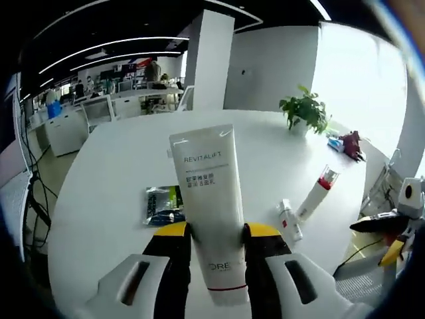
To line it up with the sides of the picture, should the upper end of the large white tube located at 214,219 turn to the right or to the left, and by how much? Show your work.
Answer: Ends: upper 199,128; lower 233,305
Result: turn it 11 degrees to the right
